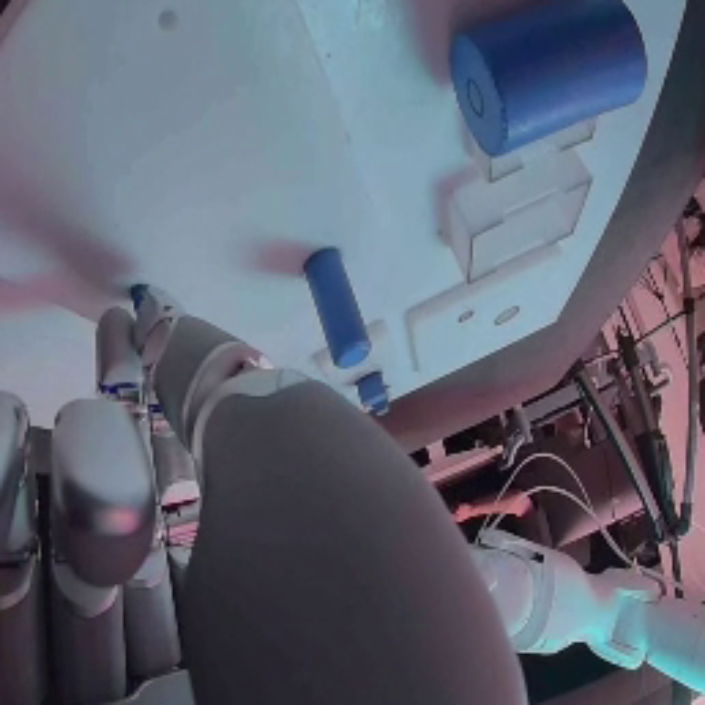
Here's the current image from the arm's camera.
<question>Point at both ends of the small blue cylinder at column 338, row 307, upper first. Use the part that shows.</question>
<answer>column 318, row 251 and column 356, row 363</answer>
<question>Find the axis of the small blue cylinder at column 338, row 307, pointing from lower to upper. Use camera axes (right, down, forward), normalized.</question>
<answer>(-0.34, -0.86, 0.38)</answer>
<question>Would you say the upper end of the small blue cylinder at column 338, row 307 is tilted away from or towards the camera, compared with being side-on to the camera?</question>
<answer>away</answer>
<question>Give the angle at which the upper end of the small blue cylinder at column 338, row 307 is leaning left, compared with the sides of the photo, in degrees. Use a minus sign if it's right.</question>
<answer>19</answer>
